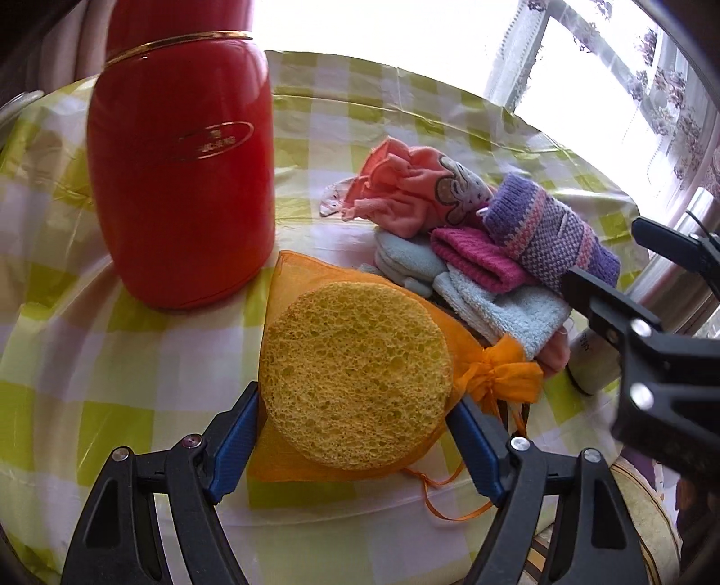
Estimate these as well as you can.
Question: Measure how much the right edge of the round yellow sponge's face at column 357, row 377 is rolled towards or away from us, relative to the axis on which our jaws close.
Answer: Away by 1 degree

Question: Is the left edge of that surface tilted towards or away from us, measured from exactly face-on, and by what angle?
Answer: Towards by 3 degrees

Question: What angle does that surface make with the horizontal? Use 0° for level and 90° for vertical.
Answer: 21 degrees

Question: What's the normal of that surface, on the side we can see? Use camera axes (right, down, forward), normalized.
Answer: (0.05, -0.39, -0.92)

